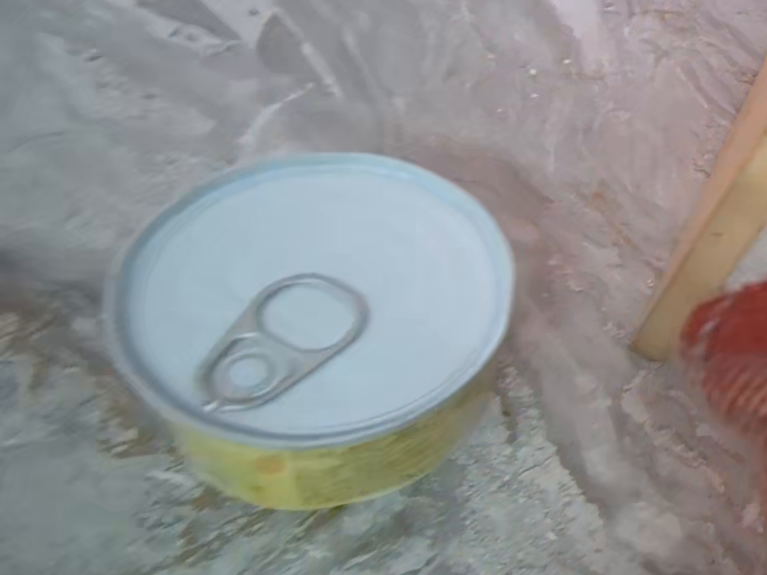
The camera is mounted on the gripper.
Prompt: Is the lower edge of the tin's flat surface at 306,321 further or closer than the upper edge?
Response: closer

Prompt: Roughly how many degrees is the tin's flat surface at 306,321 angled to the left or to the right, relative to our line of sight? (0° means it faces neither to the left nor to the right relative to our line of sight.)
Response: 6 deg to the left

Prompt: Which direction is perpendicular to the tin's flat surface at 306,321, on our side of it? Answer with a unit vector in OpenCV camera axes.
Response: x=-0.04, y=-0.41, z=-0.91

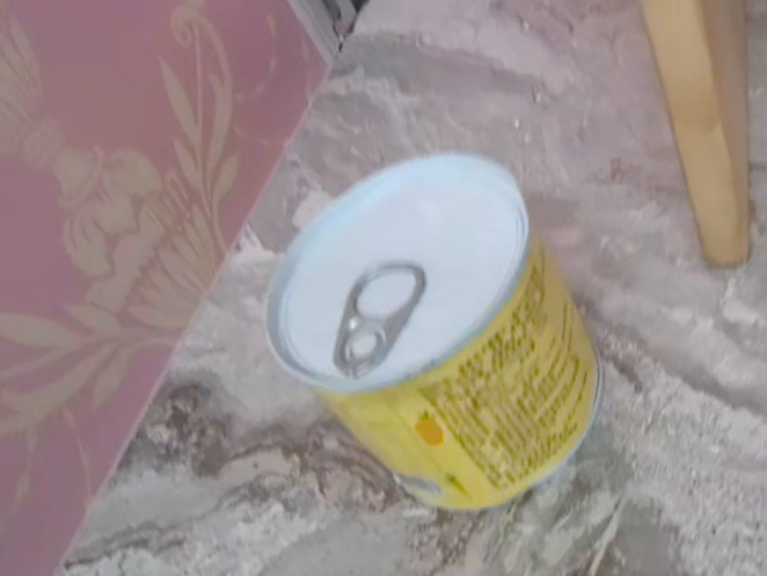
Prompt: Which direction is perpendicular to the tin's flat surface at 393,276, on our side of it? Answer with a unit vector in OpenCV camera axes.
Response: x=-0.51, y=-0.62, z=-0.60

